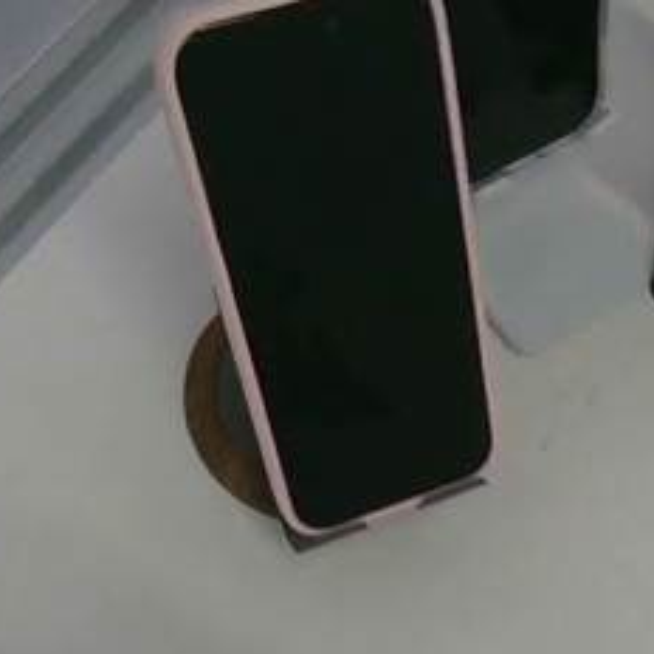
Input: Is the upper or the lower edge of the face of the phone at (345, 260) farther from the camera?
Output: the lower edge
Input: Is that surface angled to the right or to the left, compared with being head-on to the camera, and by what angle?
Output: 20° to the right
